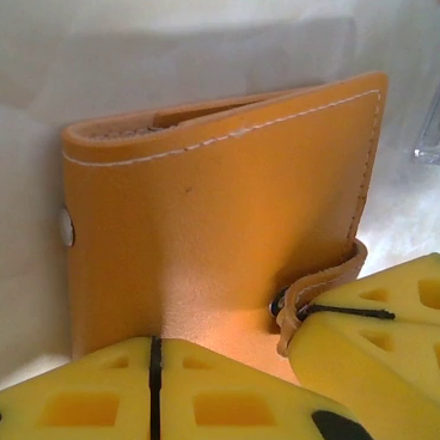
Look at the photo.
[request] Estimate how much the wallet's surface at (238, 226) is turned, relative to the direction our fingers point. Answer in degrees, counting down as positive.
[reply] 2
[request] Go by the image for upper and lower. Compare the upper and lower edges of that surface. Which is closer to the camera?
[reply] Upper
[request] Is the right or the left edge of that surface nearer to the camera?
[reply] Left
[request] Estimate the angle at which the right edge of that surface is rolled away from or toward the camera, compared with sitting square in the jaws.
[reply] Away by 34 degrees
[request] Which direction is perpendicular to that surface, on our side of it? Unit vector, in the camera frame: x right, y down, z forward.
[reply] [0.65, 0.44, -0.62]
